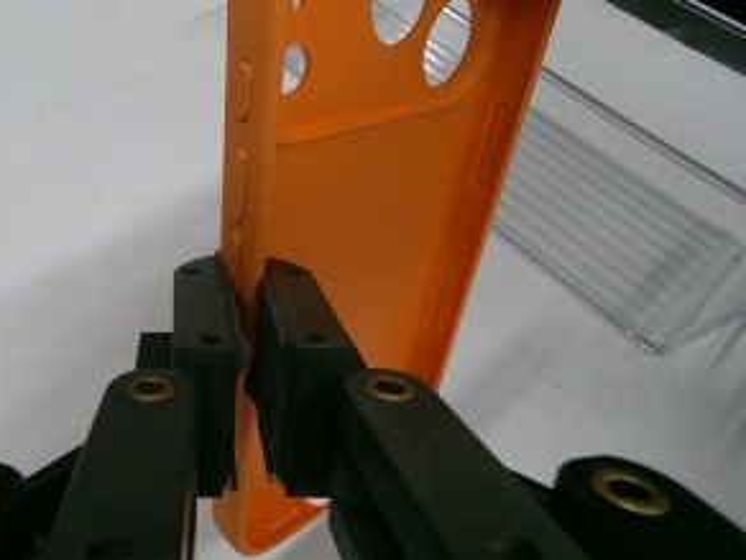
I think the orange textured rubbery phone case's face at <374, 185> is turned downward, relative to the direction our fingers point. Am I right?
yep
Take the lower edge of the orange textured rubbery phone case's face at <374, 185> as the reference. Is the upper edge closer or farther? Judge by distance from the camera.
closer
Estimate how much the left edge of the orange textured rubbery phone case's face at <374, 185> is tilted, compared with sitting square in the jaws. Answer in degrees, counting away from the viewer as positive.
-29
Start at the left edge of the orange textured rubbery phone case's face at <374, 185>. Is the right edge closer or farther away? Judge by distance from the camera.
farther away
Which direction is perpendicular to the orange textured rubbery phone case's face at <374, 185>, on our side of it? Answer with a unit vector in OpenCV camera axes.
[0.67, 0.49, -0.55]
